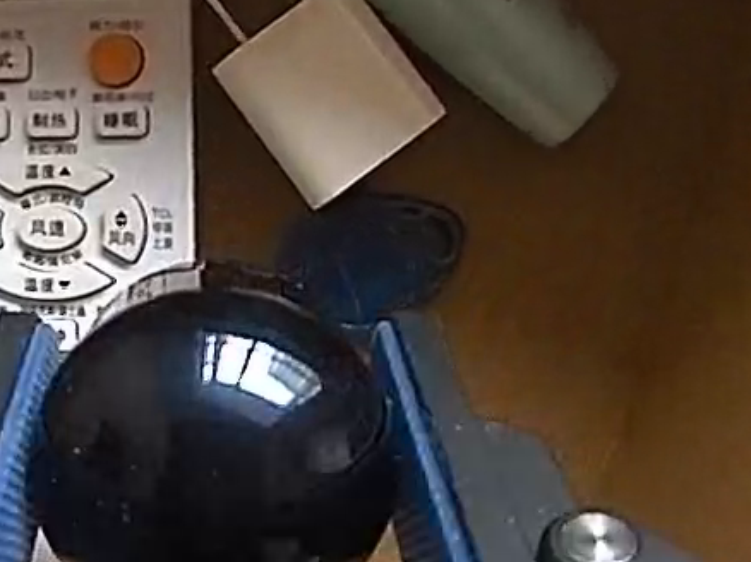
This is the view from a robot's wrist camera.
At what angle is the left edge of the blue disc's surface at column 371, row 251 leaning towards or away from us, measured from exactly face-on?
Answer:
towards by 6 deg
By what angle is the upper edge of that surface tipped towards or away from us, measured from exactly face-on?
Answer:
towards by 6 deg
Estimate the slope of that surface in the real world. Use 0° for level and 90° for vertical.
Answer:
1 deg
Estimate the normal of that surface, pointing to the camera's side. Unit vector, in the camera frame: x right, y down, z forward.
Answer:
x=0.10, y=0.13, z=-0.99
